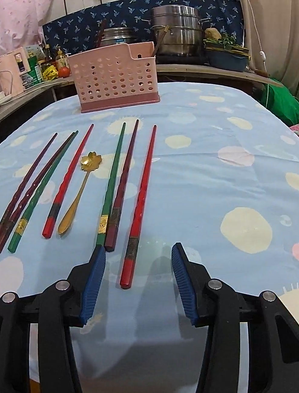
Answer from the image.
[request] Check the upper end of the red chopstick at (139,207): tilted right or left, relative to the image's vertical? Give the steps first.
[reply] Ends: upper (155,125); lower (124,289)
Result: Right.
